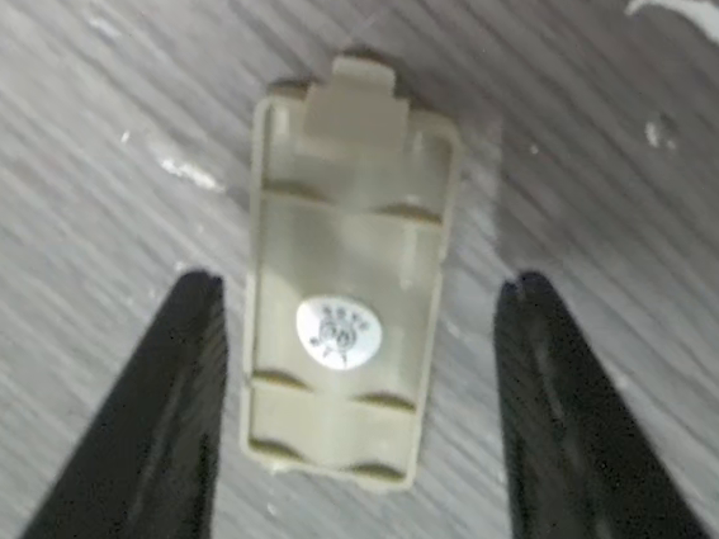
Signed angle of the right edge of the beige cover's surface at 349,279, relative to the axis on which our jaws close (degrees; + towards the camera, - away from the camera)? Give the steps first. Normal (right, down, forward): x=-0.12, y=0.67, z=-0.73
Line between the fingertips: x=1.00, y=-0.01, z=0.00
Result: 7
